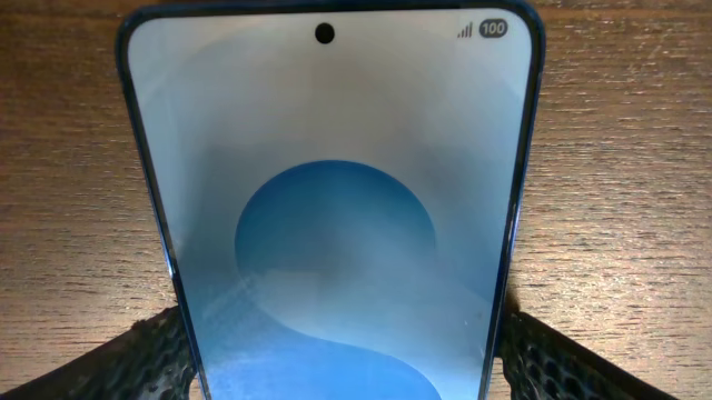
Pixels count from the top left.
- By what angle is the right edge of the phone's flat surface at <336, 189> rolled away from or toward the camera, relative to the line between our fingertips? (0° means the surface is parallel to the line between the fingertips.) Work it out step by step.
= Normal (right, down, forward): [0.01, 0.35, -0.94]
Line between the fingertips: [1.00, 0.01, 0.00]
Result: Away by 1°.
